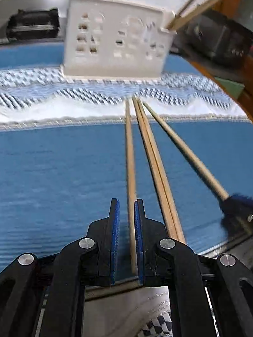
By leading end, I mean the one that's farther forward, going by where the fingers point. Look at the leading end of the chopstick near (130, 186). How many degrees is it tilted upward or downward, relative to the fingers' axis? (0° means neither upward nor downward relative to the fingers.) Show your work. Ends: upper (127, 98); lower (133, 273)
Axis, lower to upper (right, down, forward): x=-0.02, y=-0.80, z=0.60
Fingers: x=-0.01, y=-0.33, z=0.94
Result: 34° up
